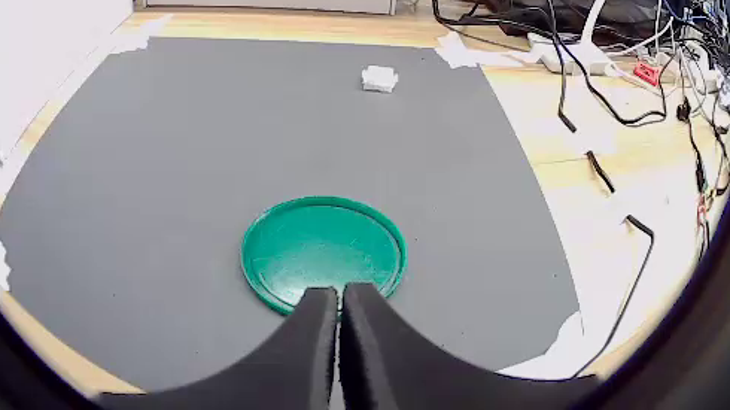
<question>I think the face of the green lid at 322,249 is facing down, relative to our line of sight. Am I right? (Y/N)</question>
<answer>N</answer>
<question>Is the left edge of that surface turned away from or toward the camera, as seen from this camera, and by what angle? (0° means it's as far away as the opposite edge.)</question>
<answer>1° toward.</answer>
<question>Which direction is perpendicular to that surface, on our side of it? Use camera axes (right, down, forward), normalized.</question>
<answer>[0.07, -0.69, -0.72]</answer>
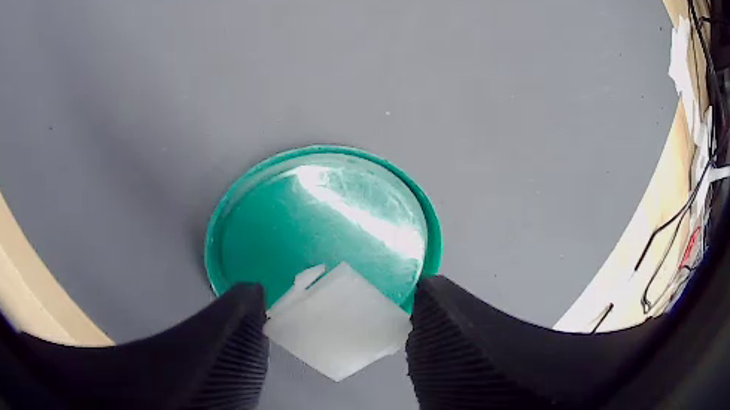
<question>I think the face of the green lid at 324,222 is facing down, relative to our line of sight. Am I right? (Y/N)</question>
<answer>Y</answer>
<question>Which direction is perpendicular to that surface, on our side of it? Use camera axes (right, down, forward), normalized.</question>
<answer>[0.21, 0.17, -0.96]</answer>
